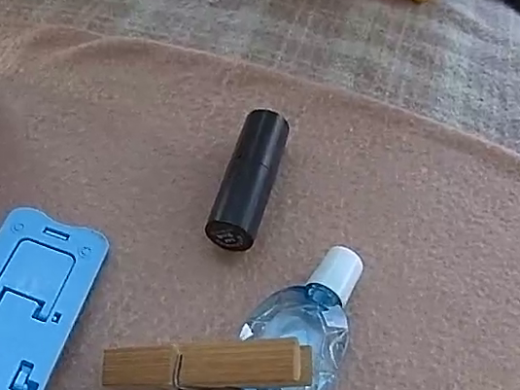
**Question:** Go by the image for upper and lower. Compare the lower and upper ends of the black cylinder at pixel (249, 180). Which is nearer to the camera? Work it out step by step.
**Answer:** Ends: upper (273, 111); lower (224, 248)
Axis, lower to upper (right, down, forward): [0.28, -0.78, 0.55]
Result: Lower

